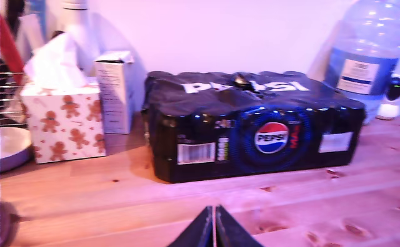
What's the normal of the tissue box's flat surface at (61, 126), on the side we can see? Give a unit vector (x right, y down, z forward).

x=0.34, y=0.41, z=-0.85

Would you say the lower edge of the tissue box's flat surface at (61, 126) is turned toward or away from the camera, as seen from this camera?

away

